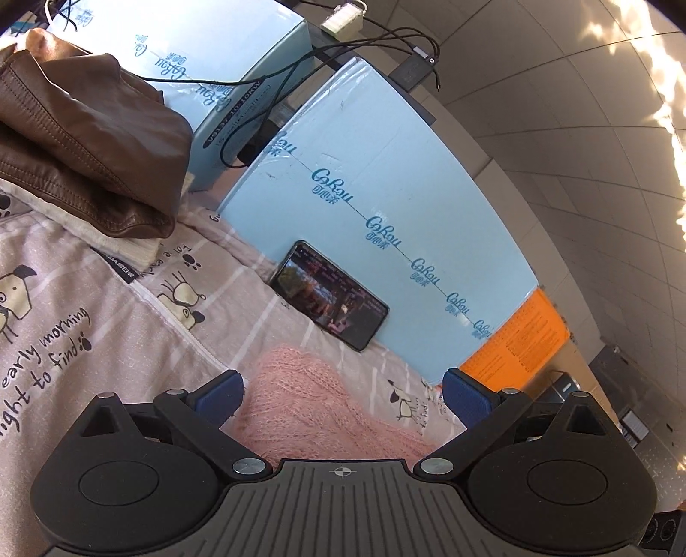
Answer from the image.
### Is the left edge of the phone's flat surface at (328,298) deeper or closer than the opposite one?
Closer.

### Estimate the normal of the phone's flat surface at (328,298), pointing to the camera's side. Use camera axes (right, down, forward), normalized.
[0.44, 0.11, -0.89]

